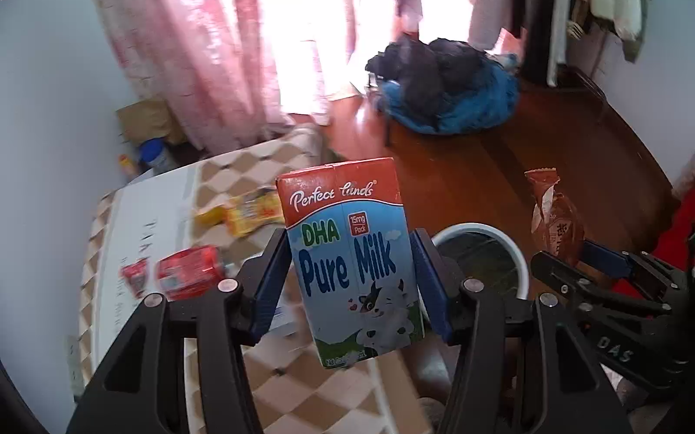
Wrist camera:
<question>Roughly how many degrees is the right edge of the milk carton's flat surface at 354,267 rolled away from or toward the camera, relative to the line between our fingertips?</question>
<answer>7 degrees away from the camera</answer>
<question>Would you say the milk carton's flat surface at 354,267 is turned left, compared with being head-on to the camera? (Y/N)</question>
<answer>N</answer>
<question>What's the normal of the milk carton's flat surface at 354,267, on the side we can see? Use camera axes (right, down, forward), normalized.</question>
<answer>[0.13, -0.03, -0.99]</answer>
